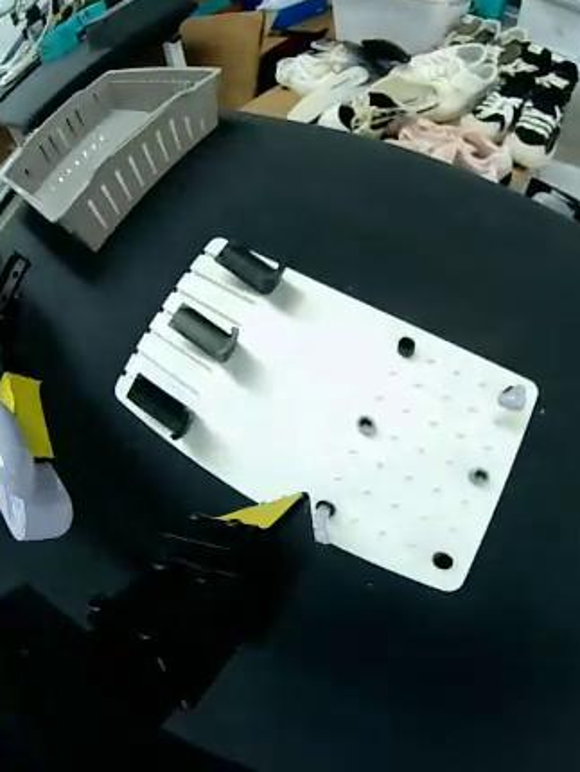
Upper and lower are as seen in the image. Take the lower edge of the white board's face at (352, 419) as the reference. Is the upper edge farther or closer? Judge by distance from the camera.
farther

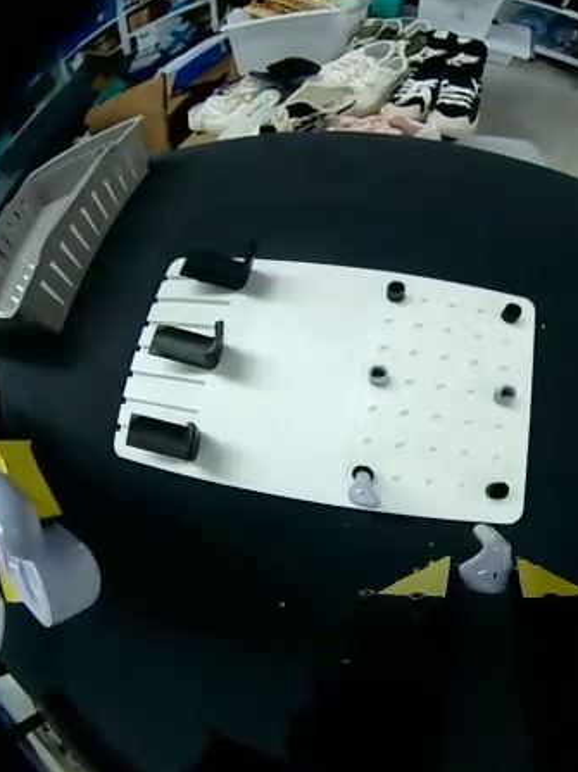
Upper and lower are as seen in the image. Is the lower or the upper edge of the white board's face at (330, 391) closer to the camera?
the lower edge

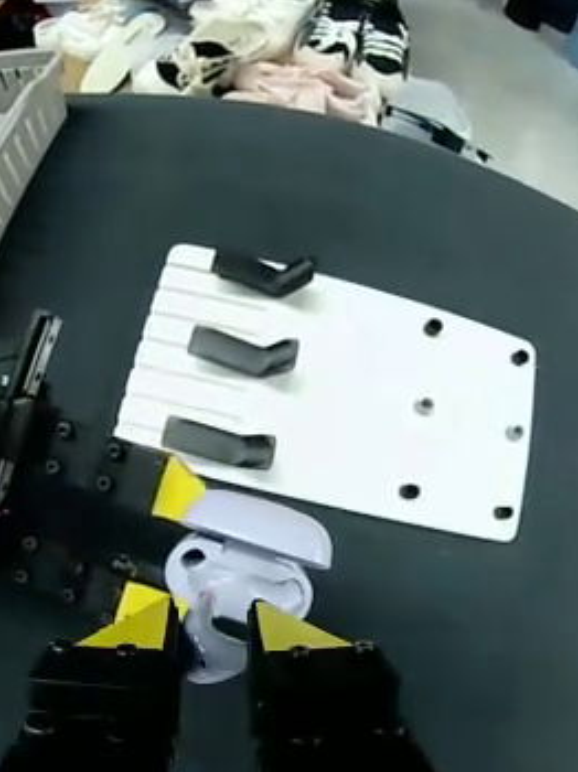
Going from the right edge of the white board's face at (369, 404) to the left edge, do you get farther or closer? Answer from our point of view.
closer

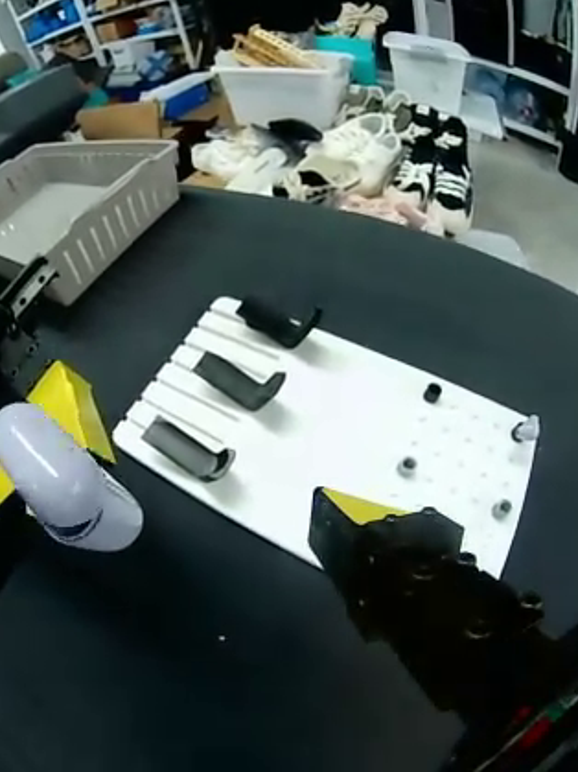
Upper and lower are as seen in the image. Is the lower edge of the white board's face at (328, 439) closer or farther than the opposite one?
closer

